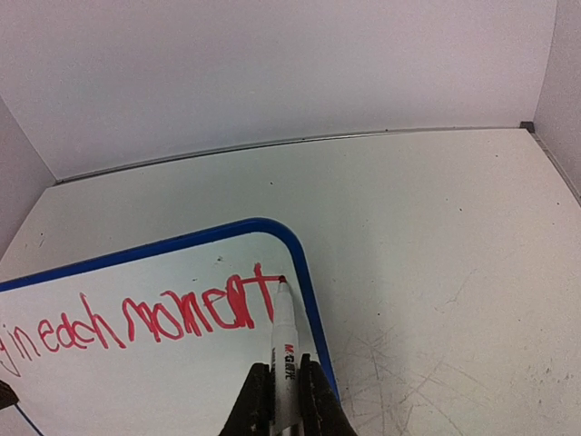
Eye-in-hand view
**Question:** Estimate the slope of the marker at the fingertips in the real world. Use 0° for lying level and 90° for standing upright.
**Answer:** 30 degrees

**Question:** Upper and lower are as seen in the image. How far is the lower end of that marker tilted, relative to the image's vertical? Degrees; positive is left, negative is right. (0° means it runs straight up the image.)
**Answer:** -1

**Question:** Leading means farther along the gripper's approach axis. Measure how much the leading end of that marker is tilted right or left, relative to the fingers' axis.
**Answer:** left by 1 degree

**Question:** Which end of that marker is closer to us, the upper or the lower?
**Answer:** lower

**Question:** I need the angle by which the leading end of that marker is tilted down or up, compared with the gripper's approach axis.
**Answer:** down by 10 degrees

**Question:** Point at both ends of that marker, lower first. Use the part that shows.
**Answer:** (286, 435) and (283, 276)

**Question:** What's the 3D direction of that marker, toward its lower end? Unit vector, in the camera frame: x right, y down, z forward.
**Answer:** x=0.03, y=0.28, z=-0.96

